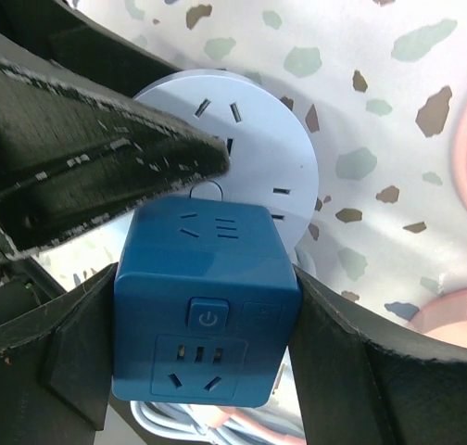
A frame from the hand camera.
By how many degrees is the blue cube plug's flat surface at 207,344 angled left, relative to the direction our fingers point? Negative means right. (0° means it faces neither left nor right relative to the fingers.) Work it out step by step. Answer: Normal (right, down, forward): (0.10, 0.43, -0.90)
Fingers: (-0.05, -0.76, 0.65)
Result: -2
